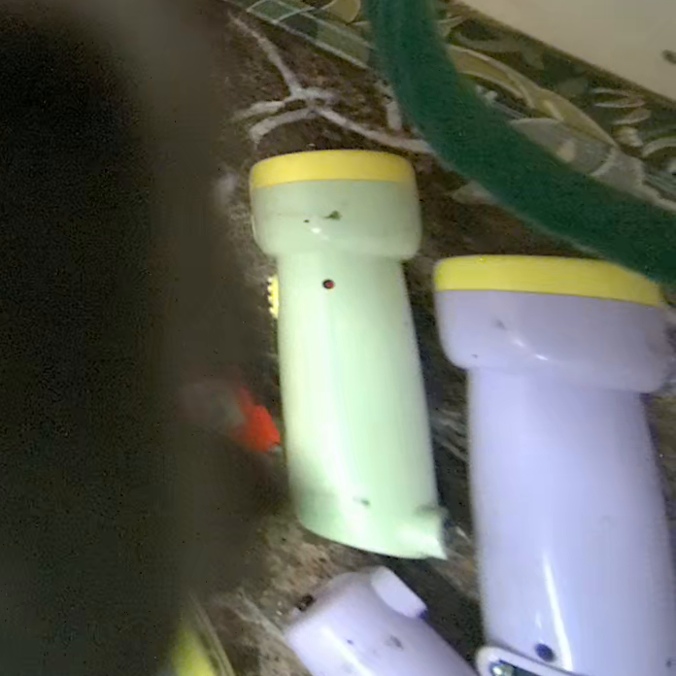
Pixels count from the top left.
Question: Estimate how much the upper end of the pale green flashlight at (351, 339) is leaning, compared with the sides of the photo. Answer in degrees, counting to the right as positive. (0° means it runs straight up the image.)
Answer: -3

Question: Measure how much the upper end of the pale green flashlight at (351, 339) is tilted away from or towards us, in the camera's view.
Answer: 0°.

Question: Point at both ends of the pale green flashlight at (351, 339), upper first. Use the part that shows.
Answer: (341, 150) and (361, 549)

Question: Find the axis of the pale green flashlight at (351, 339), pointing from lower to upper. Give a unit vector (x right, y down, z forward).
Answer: (0.04, -1.00, 0.01)

